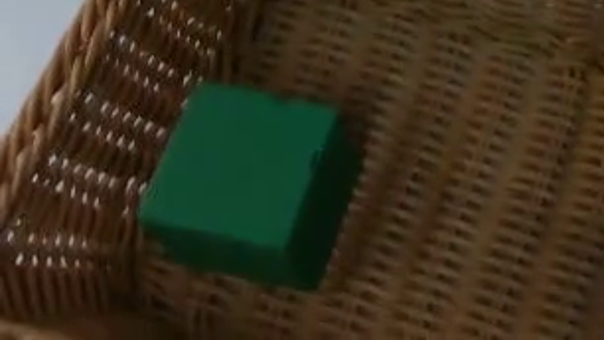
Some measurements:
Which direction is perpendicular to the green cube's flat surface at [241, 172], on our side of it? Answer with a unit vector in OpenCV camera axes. x=-0.21, y=-0.34, z=-0.92
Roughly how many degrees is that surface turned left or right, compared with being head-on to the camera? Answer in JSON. {"direction": "left", "degrees": 15}
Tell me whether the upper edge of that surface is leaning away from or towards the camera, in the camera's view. away
